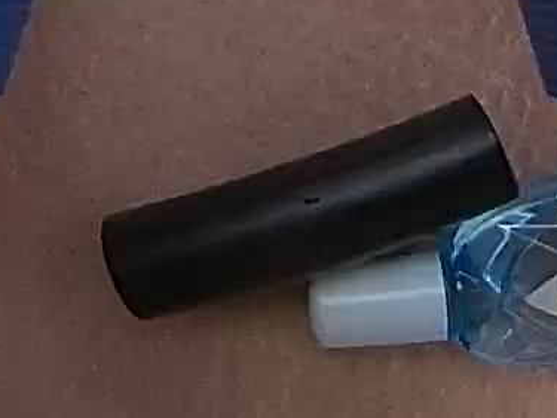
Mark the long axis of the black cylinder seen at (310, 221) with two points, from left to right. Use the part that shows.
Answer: (111, 280) and (501, 140)
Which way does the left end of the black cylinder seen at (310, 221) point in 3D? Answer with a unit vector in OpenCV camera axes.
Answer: x=-0.92, y=0.36, z=0.14
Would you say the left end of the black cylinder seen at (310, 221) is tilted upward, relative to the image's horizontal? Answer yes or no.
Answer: No.
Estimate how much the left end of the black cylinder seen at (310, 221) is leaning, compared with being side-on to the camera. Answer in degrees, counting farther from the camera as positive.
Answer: 7
